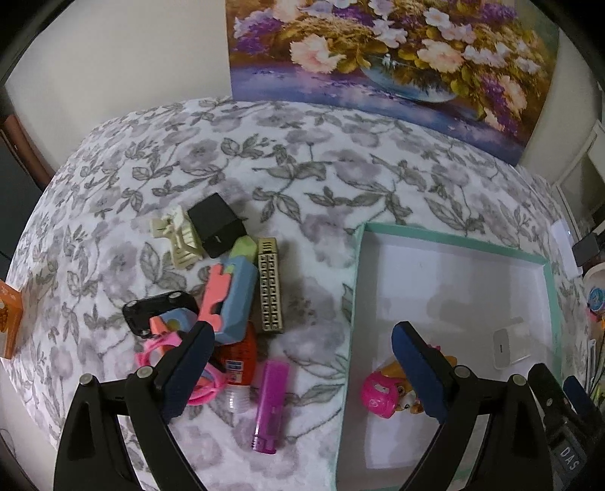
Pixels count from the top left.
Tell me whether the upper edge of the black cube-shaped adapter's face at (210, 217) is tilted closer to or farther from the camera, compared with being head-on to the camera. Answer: farther
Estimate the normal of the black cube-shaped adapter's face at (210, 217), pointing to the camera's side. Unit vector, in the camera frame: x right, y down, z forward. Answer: x=-0.06, y=-0.53, z=-0.85
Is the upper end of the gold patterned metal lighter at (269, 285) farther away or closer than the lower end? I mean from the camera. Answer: farther away
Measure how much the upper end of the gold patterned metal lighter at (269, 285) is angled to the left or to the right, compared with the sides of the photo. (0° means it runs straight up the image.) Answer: left by 5 degrees
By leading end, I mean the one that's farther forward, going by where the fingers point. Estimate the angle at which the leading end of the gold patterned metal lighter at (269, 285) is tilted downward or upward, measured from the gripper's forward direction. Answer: up by 49 degrees
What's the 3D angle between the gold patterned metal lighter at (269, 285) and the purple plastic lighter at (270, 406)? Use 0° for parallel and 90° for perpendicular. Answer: 15 degrees
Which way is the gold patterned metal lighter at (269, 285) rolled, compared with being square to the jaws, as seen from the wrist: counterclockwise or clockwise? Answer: CCW
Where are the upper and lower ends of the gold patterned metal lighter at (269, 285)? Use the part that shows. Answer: (266, 237) and (273, 333)
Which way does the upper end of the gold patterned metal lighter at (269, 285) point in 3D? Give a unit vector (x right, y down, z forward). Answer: x=-0.13, y=-0.87, z=0.48
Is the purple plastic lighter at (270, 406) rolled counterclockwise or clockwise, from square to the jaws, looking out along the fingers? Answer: CW
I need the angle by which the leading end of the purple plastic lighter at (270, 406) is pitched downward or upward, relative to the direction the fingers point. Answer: up by 49 degrees
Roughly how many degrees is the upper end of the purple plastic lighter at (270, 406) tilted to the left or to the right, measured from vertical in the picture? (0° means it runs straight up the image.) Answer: right by 8 degrees
